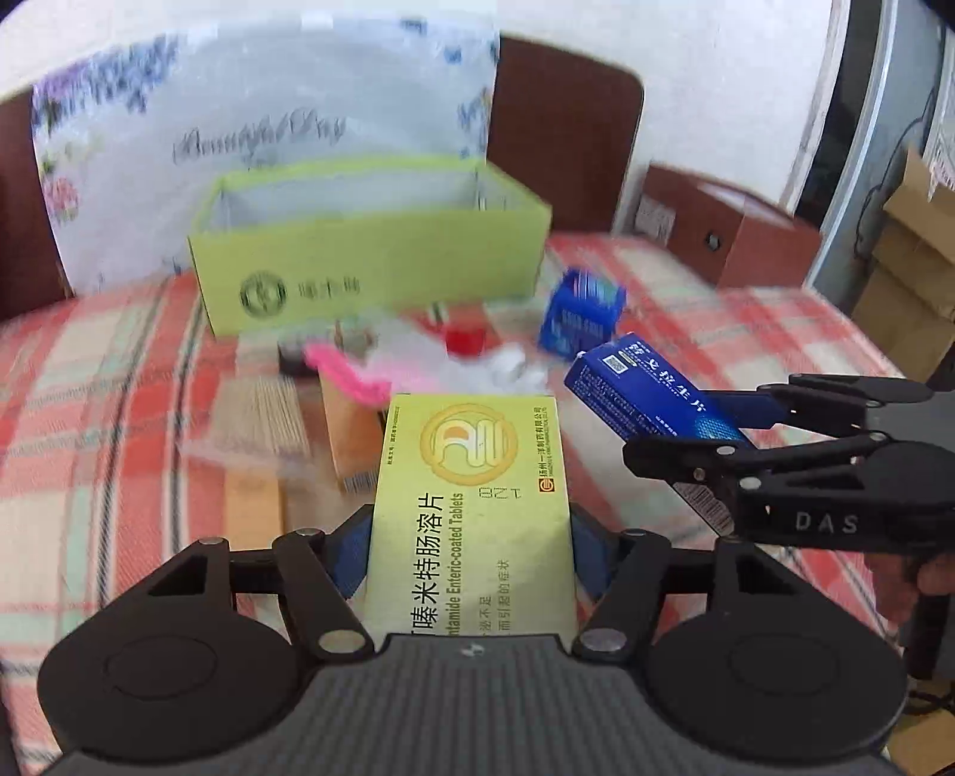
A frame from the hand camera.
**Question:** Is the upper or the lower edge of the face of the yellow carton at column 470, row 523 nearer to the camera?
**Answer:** the lower edge

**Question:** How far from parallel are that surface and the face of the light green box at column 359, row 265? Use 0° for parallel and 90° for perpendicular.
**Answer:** 87 degrees

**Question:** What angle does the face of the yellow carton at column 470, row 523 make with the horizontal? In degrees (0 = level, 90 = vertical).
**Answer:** 9 degrees

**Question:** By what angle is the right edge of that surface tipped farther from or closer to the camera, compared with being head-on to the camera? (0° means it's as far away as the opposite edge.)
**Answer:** 2 degrees farther from the camera

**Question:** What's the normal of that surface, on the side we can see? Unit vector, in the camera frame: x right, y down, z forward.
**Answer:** x=0.04, y=-0.63, z=-0.77

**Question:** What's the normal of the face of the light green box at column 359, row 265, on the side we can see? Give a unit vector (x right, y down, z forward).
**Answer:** x=0.36, y=0.69, z=-0.63

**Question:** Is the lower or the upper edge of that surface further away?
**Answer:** the lower edge

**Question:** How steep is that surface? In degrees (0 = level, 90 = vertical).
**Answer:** 90 degrees

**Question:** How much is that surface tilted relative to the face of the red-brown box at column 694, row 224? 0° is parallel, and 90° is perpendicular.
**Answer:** 88 degrees

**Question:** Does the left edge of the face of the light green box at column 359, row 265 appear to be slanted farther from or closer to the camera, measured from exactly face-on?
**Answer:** closer to the camera

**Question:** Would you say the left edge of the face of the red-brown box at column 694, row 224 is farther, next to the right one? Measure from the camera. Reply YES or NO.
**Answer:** YES

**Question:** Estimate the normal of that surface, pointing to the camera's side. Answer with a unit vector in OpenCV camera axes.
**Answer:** x=-0.90, y=0.18, z=-0.38

